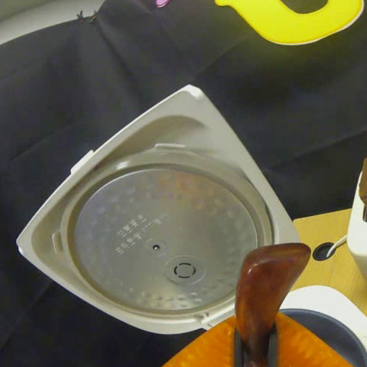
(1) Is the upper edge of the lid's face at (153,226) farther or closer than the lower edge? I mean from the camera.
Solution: Closer
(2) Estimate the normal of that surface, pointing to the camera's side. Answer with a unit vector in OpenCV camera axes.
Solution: [0.04, 0.31, -0.95]
